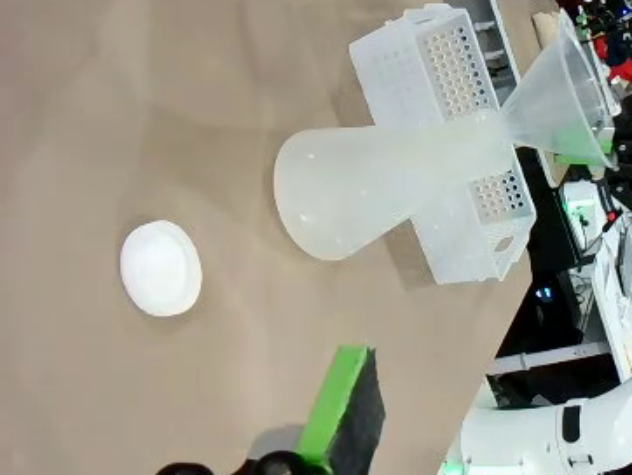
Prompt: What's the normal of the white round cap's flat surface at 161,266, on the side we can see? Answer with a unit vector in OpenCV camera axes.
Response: x=0.78, y=-0.20, z=-0.60

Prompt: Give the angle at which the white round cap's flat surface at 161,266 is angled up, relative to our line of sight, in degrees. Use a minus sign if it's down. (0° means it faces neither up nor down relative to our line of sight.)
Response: 12

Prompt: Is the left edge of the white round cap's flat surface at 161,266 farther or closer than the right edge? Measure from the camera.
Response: closer

